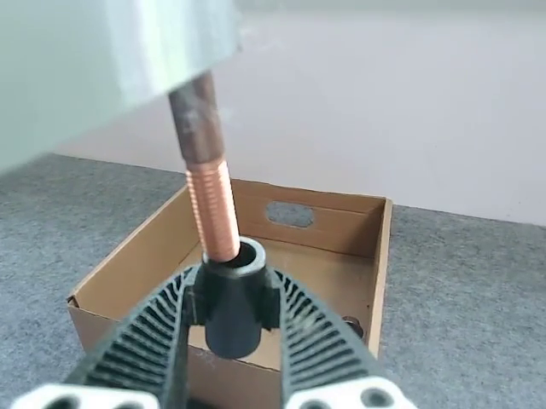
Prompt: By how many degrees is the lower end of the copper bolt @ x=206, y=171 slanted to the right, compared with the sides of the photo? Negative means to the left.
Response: 11

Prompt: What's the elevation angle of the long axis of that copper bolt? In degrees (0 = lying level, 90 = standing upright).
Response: 86 degrees

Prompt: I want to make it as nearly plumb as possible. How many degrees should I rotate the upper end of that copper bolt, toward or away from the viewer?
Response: 0 degrees

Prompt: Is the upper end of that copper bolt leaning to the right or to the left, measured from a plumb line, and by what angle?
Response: to the left by 4 degrees

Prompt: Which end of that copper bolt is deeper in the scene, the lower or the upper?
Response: the lower end

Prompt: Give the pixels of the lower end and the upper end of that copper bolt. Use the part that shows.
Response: x=224, y=261 and x=187, y=76

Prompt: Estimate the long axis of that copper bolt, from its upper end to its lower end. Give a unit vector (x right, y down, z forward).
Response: [0.09, 0.86, 0.50]

